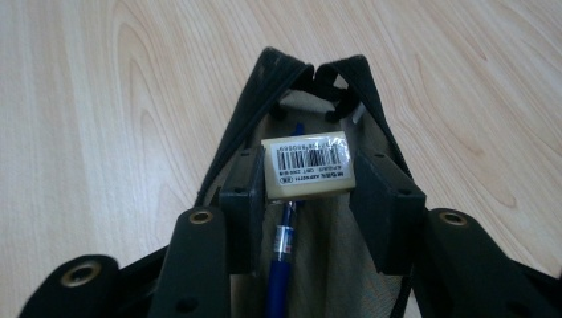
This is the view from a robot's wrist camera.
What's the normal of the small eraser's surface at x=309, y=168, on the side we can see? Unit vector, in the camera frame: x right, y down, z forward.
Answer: x=0.05, y=-0.26, z=-0.96
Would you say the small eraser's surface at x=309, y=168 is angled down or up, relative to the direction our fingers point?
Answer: up
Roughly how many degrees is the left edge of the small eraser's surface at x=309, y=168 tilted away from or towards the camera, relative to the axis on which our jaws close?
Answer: 3 degrees towards
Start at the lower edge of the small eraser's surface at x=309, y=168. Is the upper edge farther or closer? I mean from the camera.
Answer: farther
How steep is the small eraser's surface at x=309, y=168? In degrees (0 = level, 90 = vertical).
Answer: 6 degrees
